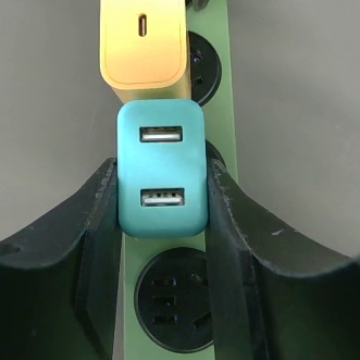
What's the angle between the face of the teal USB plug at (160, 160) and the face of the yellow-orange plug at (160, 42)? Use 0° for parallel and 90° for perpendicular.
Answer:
4°.
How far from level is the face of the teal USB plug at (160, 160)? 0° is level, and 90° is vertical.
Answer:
7°.
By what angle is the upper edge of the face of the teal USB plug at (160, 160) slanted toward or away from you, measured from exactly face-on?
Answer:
8° away from me.
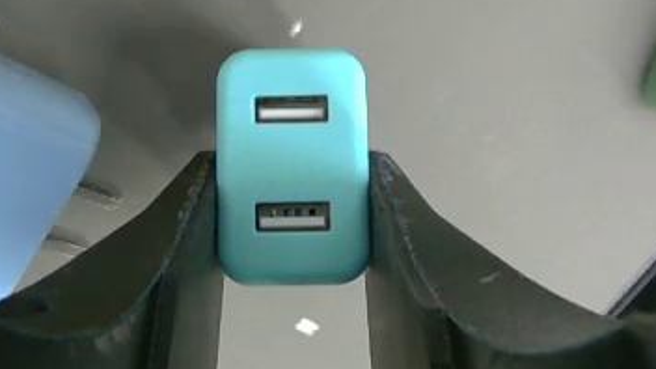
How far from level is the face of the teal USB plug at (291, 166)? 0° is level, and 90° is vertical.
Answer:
41°.
